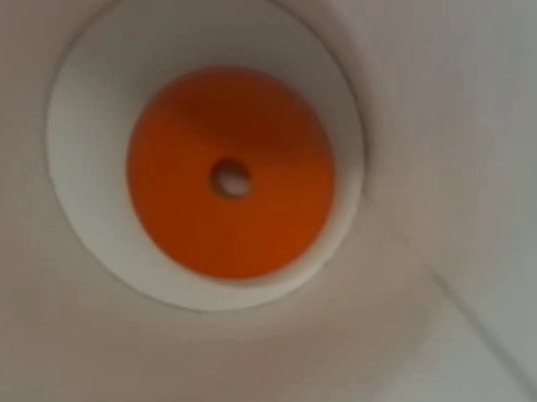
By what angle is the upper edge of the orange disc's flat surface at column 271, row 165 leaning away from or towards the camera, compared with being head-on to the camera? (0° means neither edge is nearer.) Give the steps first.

Normal (right, down, forward): [-0.14, 0.11, -0.98]
Result: towards by 4 degrees

